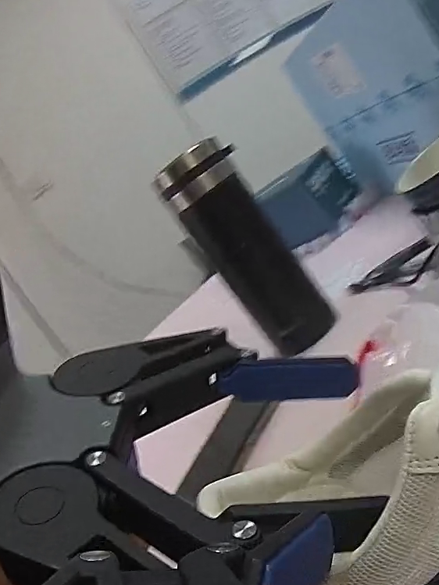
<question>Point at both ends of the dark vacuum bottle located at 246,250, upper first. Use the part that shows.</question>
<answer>179,156 and 316,342</answer>
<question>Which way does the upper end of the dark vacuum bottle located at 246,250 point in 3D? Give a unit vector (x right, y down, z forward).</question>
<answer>[-0.62, -0.77, -0.12]</answer>
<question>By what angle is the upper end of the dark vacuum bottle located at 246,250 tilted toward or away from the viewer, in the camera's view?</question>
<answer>6° toward</answer>
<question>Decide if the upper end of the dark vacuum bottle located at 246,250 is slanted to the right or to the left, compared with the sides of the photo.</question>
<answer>Left</answer>
